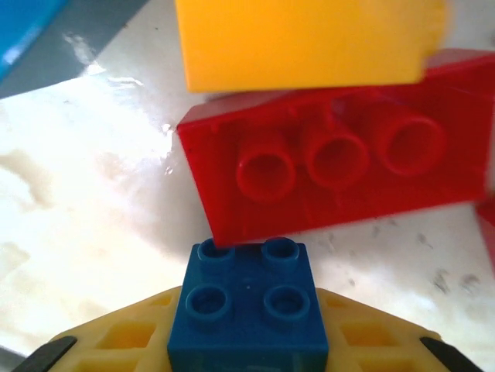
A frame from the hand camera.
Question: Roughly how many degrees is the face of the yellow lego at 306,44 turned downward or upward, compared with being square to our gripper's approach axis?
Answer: 2 degrees downward.

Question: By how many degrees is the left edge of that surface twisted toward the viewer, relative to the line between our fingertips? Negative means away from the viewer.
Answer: -1

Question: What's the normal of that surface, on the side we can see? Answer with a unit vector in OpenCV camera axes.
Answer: (-0.02, 0.45, -0.89)

